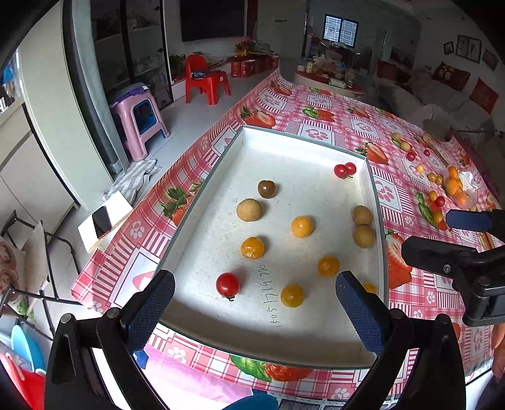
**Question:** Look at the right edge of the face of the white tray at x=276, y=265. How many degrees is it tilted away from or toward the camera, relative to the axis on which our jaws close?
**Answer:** Away from the camera by 2 degrees.

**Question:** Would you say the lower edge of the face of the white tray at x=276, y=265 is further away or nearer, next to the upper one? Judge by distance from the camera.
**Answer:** Nearer.

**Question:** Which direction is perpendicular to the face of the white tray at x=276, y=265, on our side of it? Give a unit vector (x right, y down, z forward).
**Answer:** [0.04, -0.63, -0.77]

